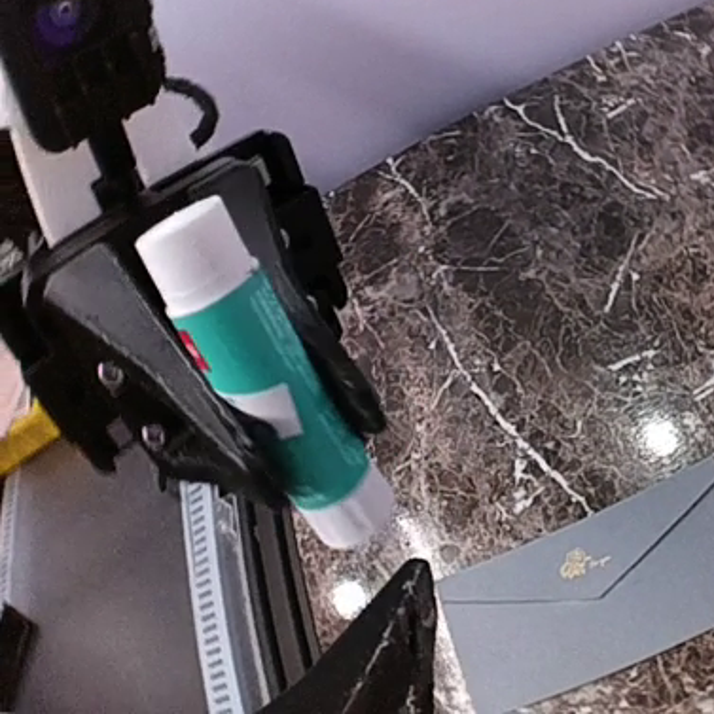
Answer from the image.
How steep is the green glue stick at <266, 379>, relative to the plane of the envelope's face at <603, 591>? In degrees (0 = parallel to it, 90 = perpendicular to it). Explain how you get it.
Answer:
Ends: lower <374, 535>; upper <174, 213>
Axis, upper to lower (right, down, forward): (0.47, 0.81, 0.36)
Other normal: (-0.51, -0.50, -0.70)
Result: 63°
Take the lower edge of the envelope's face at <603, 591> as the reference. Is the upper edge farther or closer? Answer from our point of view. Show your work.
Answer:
Normal (right, down, forward): (-0.51, -0.50, -0.70)
Result: Farther
